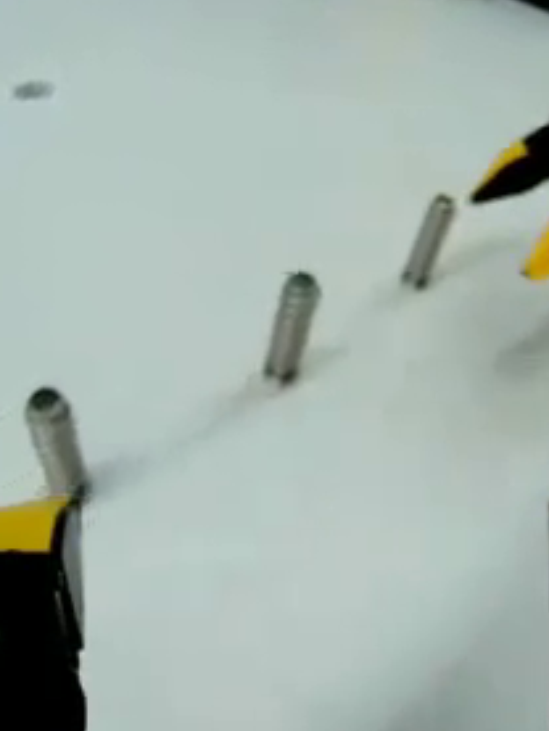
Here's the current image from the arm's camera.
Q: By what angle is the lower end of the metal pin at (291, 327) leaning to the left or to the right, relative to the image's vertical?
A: Left by 15 deg.
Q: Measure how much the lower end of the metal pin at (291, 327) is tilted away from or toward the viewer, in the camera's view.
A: Away by 45 deg.
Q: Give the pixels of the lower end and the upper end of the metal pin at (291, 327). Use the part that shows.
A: (277, 382) and (306, 273)
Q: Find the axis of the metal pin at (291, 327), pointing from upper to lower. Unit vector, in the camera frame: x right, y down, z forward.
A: x=-0.16, y=0.64, z=0.75
